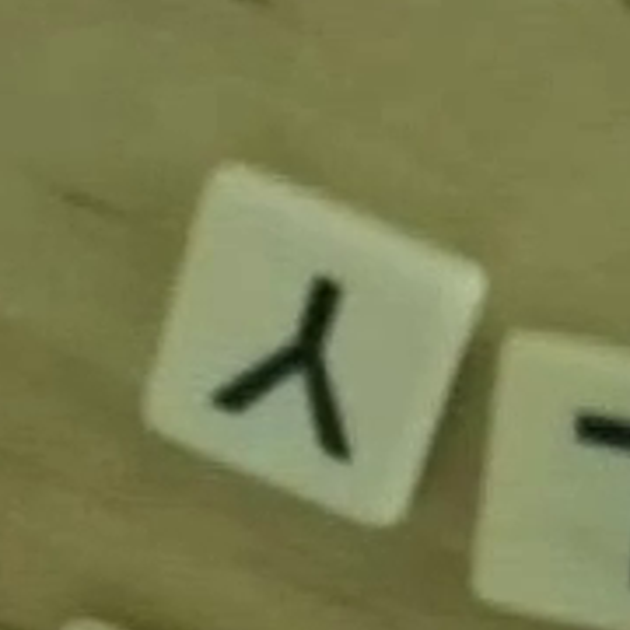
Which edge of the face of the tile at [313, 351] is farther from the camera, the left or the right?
Left.

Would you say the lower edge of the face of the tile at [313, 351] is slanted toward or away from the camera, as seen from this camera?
Away.

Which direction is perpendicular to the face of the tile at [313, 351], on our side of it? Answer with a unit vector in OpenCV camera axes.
x=-0.28, y=0.21, z=-0.94

